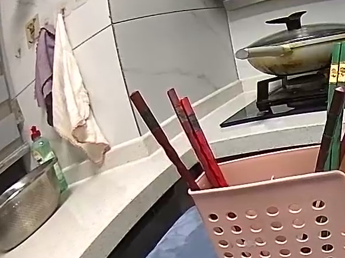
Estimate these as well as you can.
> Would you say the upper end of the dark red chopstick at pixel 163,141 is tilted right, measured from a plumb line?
Nope.
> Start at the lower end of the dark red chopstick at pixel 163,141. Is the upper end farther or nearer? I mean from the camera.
Nearer.
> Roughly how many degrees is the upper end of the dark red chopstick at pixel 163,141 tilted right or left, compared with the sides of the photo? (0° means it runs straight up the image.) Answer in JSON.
{"direction": "left", "degrees": 33}
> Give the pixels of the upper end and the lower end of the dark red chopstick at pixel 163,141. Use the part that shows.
133,92 and 196,190
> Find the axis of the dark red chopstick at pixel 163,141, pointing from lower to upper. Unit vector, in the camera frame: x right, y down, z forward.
x=-0.55, y=-0.82, z=-0.13
